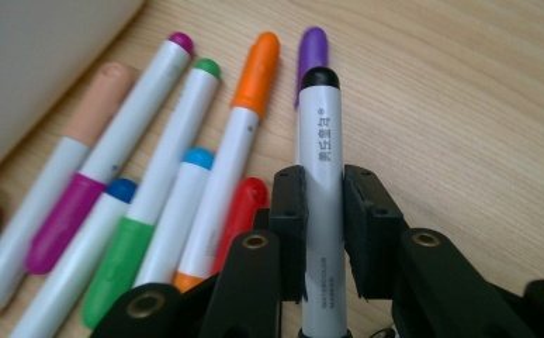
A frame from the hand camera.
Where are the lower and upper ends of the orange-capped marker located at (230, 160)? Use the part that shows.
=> (186, 291) and (272, 33)
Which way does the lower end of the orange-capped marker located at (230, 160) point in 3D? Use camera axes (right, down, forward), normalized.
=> (-0.28, 0.94, -0.21)
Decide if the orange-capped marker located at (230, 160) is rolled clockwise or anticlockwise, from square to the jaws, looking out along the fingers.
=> Clockwise.
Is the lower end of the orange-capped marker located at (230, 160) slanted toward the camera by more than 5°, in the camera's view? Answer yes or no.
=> Yes.
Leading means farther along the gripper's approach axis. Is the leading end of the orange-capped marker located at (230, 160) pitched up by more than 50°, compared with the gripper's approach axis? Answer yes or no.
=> Yes.
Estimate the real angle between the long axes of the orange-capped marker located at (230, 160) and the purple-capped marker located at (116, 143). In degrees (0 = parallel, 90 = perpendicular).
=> 10°.
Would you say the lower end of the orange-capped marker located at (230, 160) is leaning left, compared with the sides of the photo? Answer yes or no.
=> Yes.
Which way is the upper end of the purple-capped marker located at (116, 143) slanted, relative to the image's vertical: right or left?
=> Right.
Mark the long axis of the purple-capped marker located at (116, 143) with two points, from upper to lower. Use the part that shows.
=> (188, 37) and (30, 271)
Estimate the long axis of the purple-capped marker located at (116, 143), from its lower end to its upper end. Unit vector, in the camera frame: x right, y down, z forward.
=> (0.44, -0.87, 0.22)
